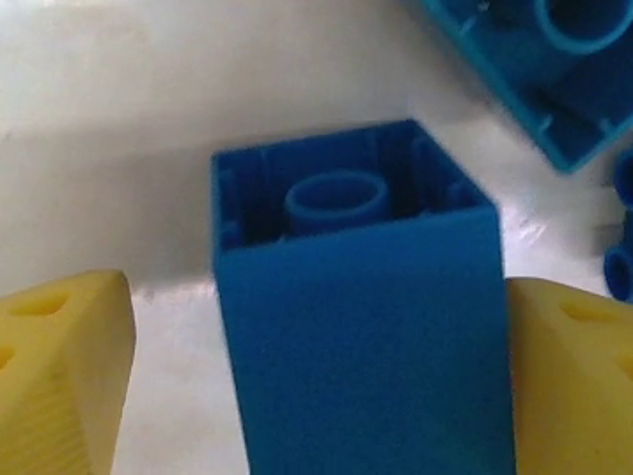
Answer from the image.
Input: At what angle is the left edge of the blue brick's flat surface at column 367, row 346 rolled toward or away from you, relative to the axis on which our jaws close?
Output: Toward by 6°.
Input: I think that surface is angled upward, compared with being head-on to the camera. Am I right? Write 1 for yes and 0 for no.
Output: 0
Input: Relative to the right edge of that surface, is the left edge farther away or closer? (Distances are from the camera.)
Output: Closer.
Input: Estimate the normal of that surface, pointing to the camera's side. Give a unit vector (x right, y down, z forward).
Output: [0.10, 0.41, -0.91]
